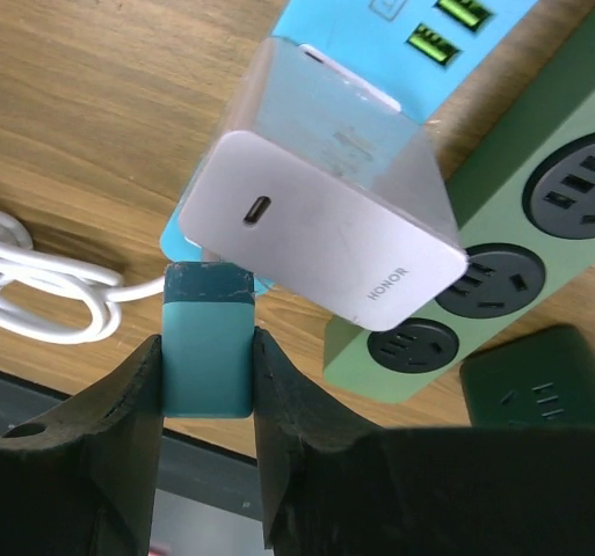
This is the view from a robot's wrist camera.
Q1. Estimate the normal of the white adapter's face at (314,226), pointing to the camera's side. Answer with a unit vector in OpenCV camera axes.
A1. x=-0.07, y=0.64, z=-0.77

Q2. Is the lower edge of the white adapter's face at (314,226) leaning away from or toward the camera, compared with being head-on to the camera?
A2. away from the camera

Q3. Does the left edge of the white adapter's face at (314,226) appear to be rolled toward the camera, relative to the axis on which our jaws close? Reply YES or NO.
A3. NO

